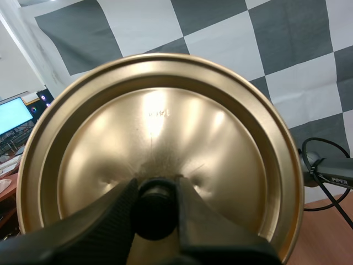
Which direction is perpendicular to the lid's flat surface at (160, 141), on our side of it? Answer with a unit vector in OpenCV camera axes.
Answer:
[0.02, -0.06, -1.00]
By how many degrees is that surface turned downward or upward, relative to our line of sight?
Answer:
up by 1°
